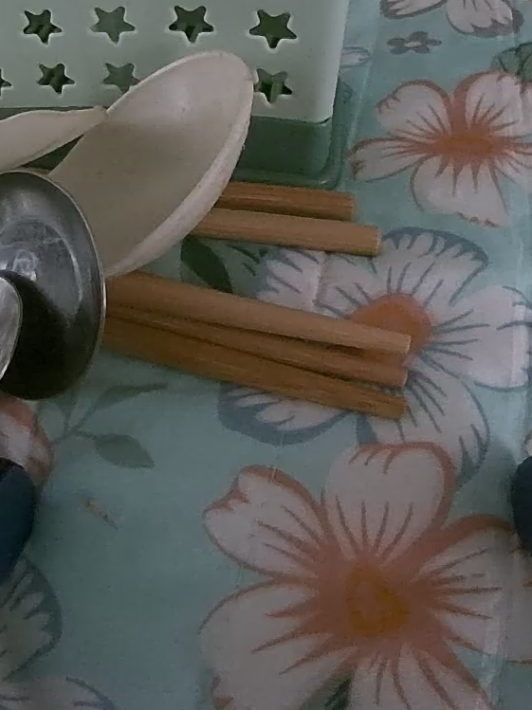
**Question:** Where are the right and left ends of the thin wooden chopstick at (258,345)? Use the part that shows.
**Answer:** (406,378) and (110,309)

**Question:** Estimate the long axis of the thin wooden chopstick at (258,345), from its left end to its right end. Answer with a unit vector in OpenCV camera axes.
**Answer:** [0.97, 0.23, -0.05]

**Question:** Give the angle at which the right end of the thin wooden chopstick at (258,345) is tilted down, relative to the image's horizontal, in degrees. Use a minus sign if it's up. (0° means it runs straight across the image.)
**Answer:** 13

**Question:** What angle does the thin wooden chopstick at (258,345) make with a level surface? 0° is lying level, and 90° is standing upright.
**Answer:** 4°

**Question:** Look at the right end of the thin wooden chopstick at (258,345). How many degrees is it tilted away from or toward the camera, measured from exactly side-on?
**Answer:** 4° toward

